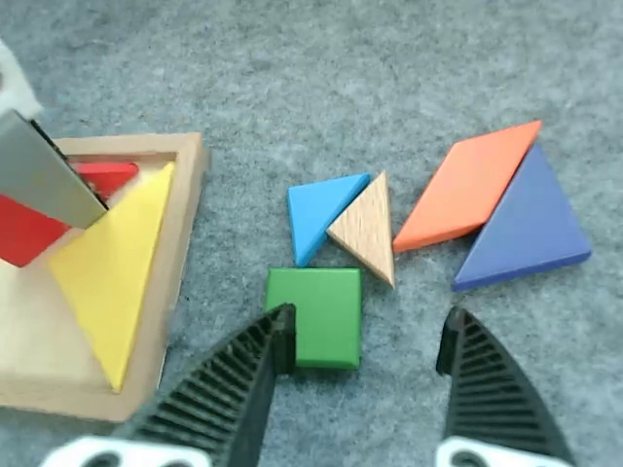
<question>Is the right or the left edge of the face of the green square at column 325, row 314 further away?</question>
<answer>the left edge</answer>
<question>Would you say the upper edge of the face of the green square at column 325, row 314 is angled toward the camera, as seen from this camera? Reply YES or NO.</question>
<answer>NO</answer>
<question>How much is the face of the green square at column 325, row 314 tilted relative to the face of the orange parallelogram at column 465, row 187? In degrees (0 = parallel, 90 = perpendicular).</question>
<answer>2°</answer>
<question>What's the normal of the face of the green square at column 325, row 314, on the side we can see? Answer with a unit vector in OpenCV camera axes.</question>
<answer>(-0.19, -0.41, -0.89)</answer>
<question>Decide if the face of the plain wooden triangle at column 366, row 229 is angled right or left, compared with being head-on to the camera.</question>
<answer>left</answer>
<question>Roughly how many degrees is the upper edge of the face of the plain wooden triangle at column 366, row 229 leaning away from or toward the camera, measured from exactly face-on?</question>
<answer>away from the camera by 25°</answer>
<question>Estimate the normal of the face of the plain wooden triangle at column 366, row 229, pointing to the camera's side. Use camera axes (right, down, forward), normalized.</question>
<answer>(-0.25, -0.41, -0.88)</answer>
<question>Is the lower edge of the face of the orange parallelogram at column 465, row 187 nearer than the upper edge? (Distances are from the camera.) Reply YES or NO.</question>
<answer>YES</answer>
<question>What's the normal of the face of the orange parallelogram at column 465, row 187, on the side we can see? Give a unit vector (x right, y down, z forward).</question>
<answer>(-0.22, -0.39, -0.89)</answer>
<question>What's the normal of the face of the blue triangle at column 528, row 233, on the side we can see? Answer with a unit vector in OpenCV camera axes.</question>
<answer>(-0.24, -0.40, -0.88)</answer>
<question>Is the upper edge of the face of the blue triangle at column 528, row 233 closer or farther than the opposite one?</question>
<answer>farther</answer>
